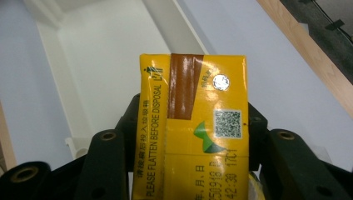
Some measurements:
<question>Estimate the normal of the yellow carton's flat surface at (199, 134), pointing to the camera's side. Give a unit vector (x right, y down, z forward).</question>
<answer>[-0.02, -0.18, -0.98]</answer>
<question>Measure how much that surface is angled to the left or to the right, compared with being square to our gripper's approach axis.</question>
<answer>2 degrees to the left</answer>
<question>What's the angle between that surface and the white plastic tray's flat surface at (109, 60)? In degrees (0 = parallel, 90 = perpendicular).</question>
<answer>8 degrees</answer>
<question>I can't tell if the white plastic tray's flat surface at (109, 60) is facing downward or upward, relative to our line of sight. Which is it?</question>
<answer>Upward</answer>
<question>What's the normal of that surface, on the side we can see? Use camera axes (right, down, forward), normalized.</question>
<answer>[0.06, -0.29, -0.95]</answer>
